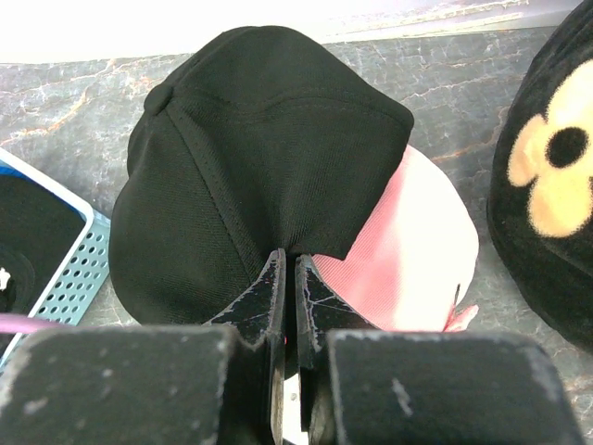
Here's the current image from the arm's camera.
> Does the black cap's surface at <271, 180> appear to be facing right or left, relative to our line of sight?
Left.
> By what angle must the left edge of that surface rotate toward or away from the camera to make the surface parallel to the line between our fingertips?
Turn it toward the camera by 6°.
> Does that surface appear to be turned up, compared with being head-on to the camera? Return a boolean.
True
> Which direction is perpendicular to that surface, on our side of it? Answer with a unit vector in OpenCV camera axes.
(-0.09, -0.28, -0.95)
